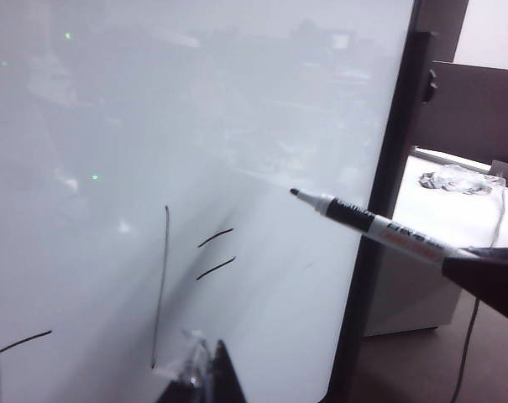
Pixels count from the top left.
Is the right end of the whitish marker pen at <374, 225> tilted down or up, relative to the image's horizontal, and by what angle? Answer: down by 23 degrees
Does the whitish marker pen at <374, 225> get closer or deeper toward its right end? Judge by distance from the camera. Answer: closer
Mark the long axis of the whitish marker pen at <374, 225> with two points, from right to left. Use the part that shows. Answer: <472, 268> and <290, 190>
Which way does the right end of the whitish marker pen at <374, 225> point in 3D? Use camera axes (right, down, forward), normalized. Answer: x=0.81, y=0.38, z=-0.44
